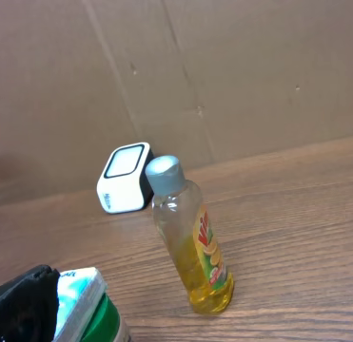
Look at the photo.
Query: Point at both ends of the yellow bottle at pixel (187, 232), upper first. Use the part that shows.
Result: (157, 157) and (220, 311)
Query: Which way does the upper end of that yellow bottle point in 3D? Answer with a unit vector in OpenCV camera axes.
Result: x=-0.35, y=-0.89, z=-0.29
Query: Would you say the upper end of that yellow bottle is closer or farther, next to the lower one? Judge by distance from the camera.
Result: Closer.
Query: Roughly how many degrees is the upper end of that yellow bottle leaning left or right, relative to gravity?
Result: 0 degrees.
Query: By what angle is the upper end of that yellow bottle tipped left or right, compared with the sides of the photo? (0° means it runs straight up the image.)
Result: 22 degrees left.
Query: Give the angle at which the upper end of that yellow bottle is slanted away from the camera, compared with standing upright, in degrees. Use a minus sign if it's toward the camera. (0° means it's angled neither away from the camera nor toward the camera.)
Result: 5
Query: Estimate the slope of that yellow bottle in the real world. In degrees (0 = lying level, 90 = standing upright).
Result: 85 degrees.
